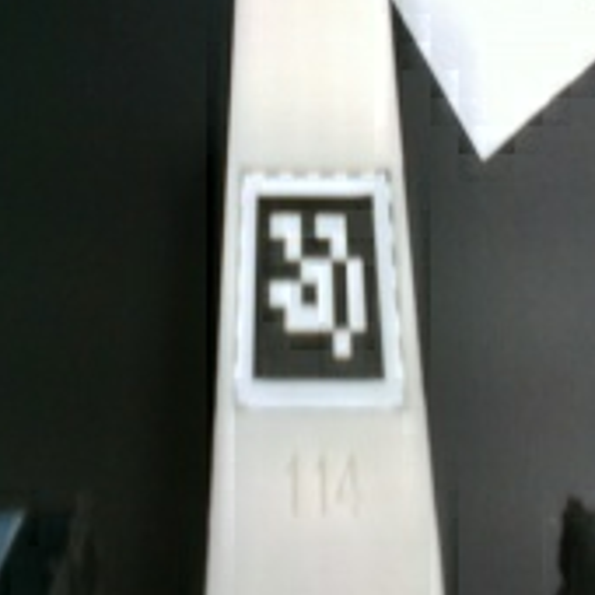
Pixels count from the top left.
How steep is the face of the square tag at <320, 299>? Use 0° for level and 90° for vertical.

1 degree

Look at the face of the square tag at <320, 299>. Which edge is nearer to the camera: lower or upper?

The lower edge

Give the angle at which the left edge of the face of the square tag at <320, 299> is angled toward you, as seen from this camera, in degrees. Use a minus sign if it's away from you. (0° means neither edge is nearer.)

3

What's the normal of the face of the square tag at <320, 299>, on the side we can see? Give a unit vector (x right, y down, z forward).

x=0.01, y=-0.55, z=-0.83

